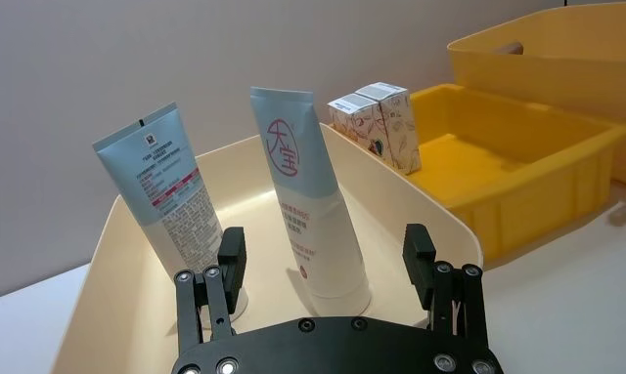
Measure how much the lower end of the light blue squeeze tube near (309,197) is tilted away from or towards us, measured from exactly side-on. 24 degrees away from us
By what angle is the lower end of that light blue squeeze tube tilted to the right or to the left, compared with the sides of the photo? 17 degrees to the right
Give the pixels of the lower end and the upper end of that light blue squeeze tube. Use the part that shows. (346,317) and (274,81)
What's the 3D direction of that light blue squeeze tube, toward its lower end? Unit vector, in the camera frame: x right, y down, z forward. x=0.27, y=0.90, z=0.35
